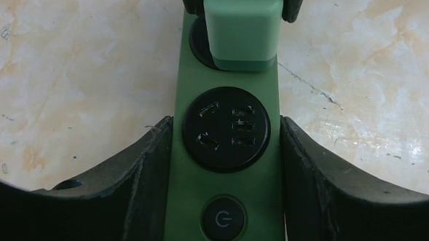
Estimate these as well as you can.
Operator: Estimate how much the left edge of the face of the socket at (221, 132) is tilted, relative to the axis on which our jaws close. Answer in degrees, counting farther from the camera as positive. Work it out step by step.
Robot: Normal (right, down, forward): [-0.07, -0.32, -0.95]
Line between the fingertips: [1.00, 0.01, -0.04]
Result: 2
